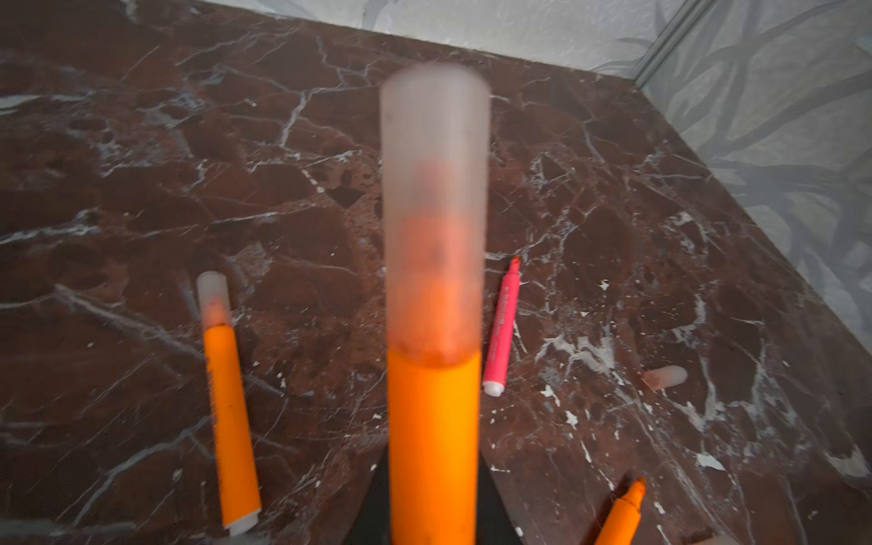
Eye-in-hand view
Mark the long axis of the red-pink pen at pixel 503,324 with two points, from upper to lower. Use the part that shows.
515,255 and 491,395
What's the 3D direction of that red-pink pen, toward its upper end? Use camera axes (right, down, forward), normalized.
(0.29, -0.77, 0.57)
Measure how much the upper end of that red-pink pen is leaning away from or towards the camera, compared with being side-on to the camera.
31° away.
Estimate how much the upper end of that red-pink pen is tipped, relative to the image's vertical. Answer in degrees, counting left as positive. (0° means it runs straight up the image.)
-10
